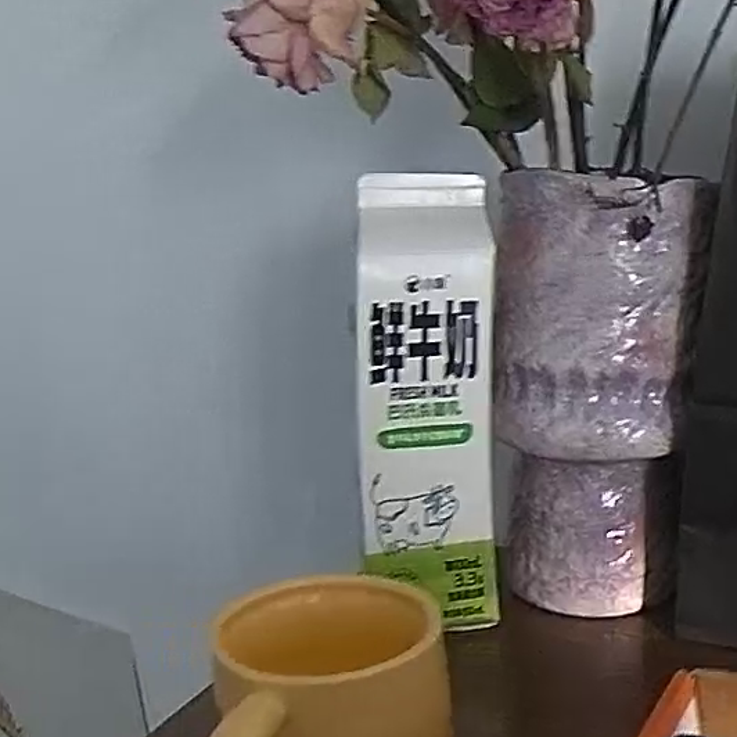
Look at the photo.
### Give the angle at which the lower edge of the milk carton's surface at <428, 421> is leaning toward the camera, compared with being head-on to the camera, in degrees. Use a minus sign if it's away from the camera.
-12

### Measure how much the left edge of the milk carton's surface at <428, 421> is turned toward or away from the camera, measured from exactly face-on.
9 degrees toward the camera

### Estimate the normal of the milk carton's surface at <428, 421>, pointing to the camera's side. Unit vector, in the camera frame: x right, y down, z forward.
[0.09, 0.16, -0.98]

